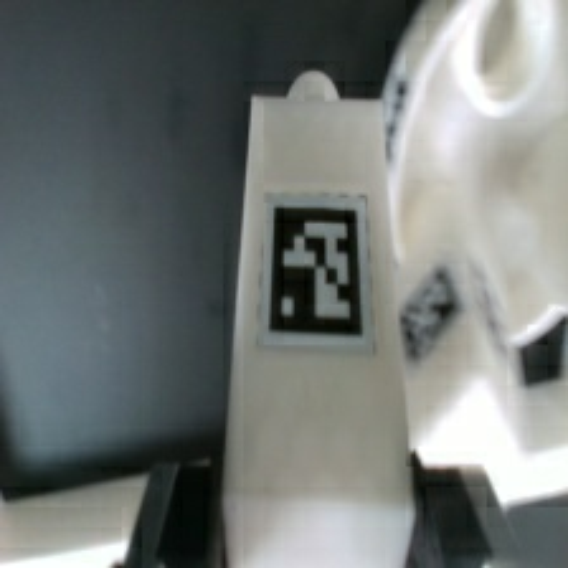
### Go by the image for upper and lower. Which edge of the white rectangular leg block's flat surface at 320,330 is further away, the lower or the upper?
The upper edge

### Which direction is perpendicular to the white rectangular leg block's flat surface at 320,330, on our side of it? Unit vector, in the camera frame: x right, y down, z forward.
(0.03, -0.51, -0.86)

